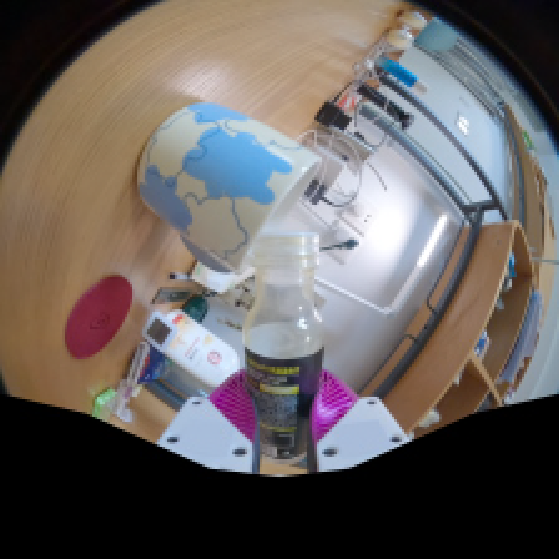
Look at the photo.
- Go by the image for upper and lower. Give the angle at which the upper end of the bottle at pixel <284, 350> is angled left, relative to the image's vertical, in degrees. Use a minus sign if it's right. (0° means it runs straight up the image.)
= 0
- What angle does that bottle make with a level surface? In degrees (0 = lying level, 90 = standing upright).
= 36 degrees
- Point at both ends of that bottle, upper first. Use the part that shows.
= <283, 232> and <284, 463>
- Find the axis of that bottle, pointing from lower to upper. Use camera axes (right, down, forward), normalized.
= (-0.01, -1.00, -0.07)
